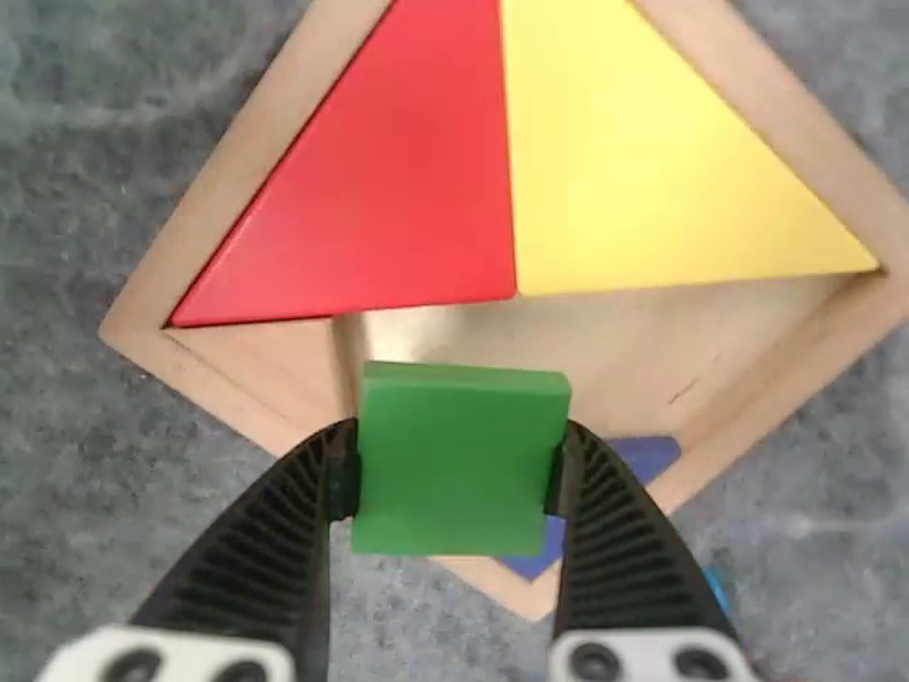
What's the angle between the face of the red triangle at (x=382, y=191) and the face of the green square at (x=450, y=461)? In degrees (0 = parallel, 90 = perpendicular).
5°
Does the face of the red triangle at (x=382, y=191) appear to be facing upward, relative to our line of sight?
No
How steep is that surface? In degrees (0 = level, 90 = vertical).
1°
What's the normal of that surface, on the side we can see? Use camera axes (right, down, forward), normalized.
(-0.03, 0.38, -0.92)
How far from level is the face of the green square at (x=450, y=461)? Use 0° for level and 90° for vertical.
4°
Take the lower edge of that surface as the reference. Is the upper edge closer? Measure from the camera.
Yes
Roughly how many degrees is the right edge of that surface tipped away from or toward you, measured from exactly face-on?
3° away
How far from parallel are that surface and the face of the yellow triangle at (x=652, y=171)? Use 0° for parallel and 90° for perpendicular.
4°
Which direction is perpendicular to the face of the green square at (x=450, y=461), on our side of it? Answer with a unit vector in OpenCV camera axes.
(0.05, 0.39, -0.92)
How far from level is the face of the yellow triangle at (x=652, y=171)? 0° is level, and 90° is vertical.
1°
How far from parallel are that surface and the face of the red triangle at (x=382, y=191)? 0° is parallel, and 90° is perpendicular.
1°
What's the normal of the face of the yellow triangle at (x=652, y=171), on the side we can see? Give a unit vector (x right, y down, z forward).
(-0.02, 0.37, -0.93)
